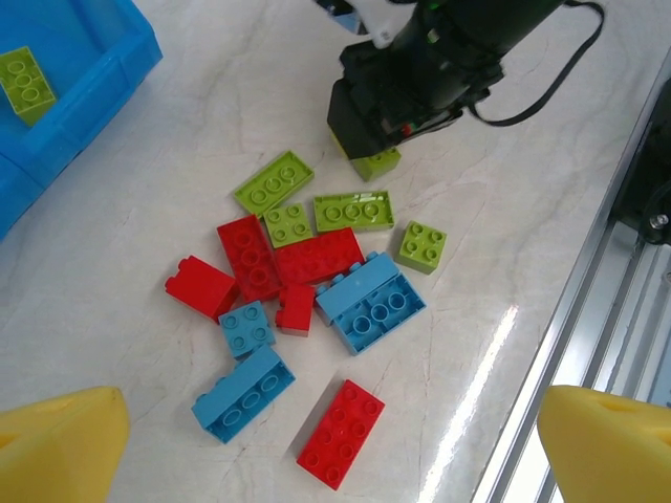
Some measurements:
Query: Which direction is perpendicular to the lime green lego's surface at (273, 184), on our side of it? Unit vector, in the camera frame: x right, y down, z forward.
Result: x=0.09, y=-0.36, z=-0.93
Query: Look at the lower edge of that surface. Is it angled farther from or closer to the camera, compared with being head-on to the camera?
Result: Closer to the camera.
